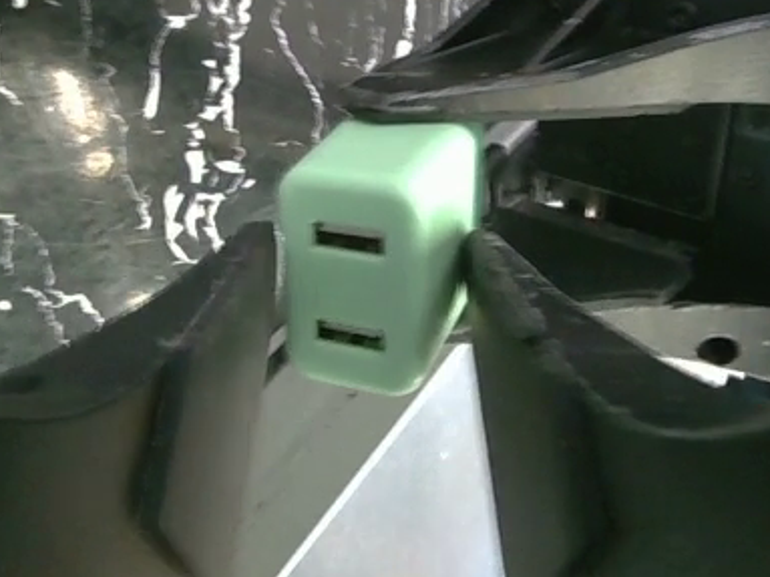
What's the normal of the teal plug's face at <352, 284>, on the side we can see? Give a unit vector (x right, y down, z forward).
x=-0.33, y=0.46, z=-0.82
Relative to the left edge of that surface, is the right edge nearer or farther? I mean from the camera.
nearer
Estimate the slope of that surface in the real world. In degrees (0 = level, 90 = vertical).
75 deg
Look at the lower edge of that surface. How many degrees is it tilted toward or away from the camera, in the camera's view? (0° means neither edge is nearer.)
29 deg away from the camera
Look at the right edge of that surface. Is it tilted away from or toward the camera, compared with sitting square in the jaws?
toward the camera
